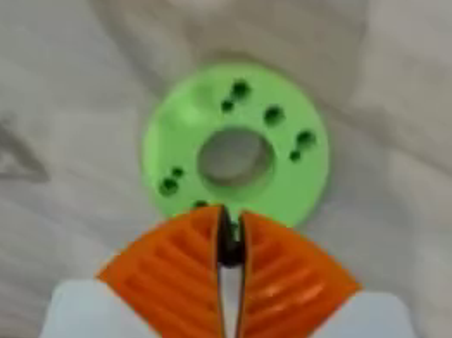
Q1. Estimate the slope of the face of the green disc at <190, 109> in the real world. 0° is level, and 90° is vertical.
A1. 3°.

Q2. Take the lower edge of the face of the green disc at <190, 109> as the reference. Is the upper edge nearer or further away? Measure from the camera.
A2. Nearer.

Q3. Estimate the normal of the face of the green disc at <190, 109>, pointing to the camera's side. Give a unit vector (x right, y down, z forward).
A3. x=0.04, y=0.40, z=-0.91

